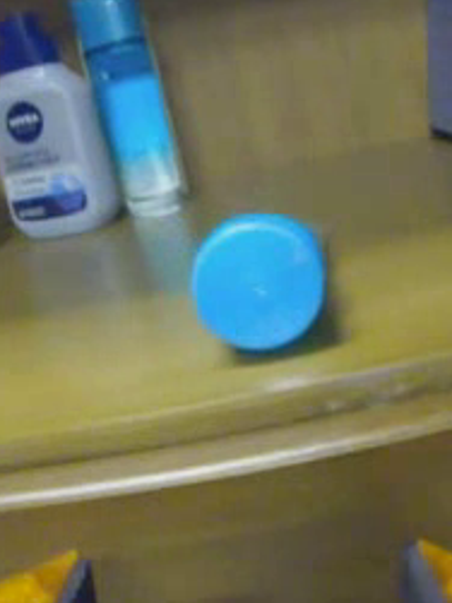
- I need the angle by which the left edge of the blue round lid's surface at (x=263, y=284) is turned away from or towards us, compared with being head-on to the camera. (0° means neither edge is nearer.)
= Away from us by 4°.
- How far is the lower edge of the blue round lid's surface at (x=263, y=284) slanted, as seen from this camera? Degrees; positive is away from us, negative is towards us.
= 8
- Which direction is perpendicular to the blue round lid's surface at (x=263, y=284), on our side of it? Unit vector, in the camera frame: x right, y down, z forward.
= (-0.11, 0.16, -0.98)
